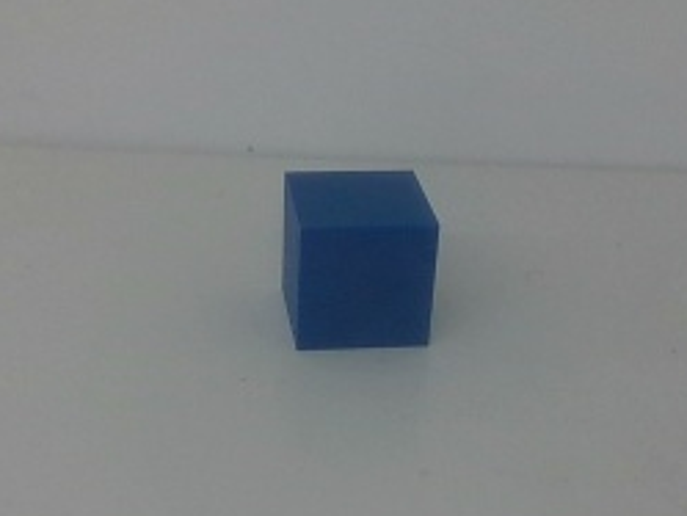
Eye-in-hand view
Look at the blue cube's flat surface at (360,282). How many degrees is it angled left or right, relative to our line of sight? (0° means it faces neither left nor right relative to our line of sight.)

right by 9°

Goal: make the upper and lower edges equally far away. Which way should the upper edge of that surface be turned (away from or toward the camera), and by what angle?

turn it away from the camera by 36°

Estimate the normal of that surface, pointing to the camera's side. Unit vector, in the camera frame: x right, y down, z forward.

[0.11, 0.57, -0.82]

